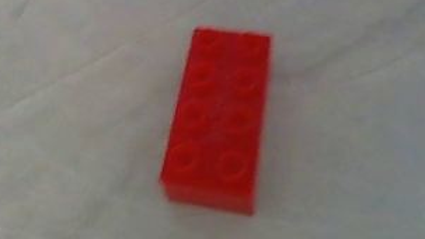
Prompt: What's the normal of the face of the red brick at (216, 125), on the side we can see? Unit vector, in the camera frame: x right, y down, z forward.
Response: (0.12, -0.40, -0.91)

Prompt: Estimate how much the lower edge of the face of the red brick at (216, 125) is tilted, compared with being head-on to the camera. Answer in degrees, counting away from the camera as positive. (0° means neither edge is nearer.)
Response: -23

